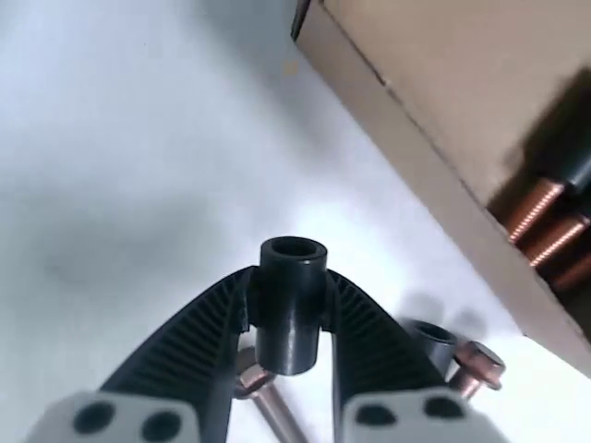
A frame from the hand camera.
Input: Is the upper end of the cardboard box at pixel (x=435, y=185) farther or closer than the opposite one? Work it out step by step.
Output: Ends: upper (x=300, y=13); lower (x=587, y=379)
Axis, lower to upper (right, down, forward): [-0.66, -0.73, -0.19]
Result: closer
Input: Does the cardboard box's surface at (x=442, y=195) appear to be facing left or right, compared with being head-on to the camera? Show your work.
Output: Normal (right, down, forward): [-0.75, 0.66, 0.05]
Result: left
